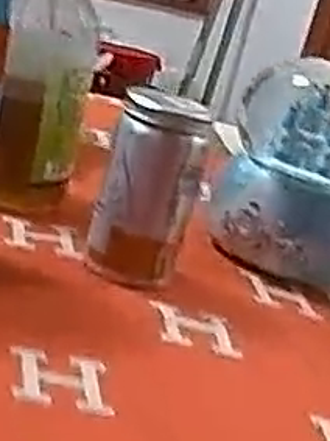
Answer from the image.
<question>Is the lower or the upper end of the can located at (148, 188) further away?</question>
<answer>lower</answer>
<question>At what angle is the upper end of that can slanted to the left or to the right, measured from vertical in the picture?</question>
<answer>right by 16 degrees</answer>
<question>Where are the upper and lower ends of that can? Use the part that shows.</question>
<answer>(175, 94) and (121, 283)</answer>
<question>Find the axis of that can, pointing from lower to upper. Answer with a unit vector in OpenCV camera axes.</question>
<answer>(0.28, -0.92, -0.29)</answer>
